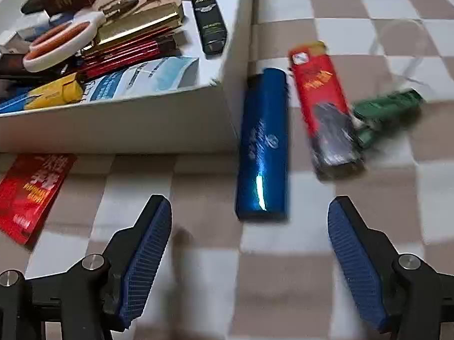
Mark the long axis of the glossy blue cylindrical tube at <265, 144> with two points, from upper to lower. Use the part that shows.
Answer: <268, 68> and <260, 221>
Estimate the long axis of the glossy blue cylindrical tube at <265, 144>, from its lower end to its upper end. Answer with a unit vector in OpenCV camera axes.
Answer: (0.10, -0.92, 0.38)
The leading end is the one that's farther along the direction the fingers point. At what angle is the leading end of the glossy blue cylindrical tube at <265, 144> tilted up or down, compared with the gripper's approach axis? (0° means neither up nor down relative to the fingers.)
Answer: up by 44°
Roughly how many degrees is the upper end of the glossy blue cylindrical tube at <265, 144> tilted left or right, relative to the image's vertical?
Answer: right by 3°
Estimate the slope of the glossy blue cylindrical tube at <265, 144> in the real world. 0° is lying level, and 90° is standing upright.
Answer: 3°
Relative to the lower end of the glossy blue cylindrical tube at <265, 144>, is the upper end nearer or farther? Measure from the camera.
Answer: farther
